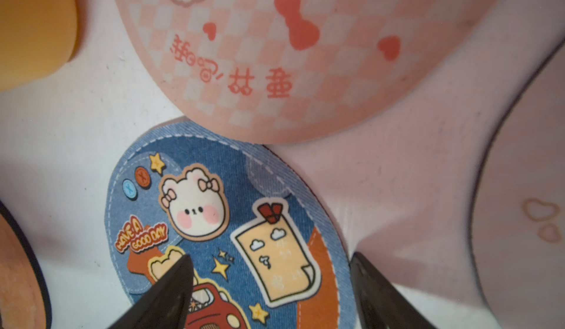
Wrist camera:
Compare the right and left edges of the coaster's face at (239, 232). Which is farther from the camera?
left
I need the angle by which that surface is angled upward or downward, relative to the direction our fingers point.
up by 14°
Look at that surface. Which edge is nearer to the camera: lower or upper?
upper
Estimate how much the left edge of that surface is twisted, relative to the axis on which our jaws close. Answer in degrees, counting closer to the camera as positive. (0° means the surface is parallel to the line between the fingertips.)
-18
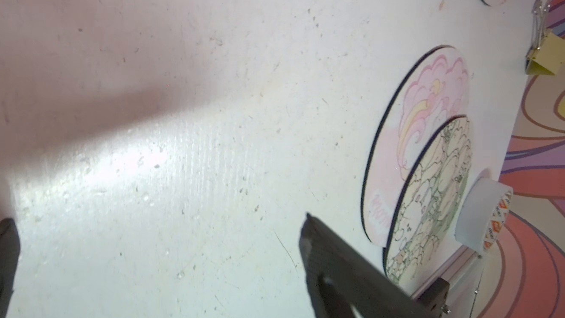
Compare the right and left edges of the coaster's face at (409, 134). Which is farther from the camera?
right
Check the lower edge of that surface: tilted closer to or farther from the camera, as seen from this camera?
farther
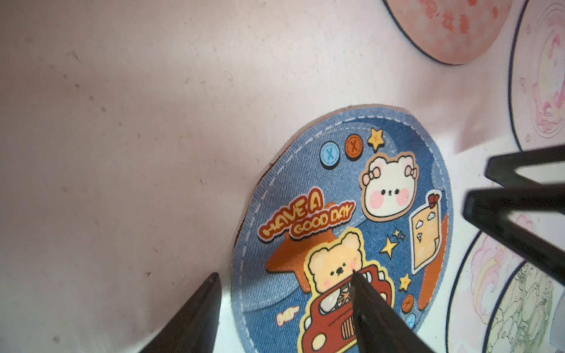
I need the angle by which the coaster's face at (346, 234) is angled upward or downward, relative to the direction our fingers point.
up by 20°
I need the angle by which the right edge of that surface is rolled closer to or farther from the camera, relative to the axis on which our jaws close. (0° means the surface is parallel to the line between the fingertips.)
farther by 22°
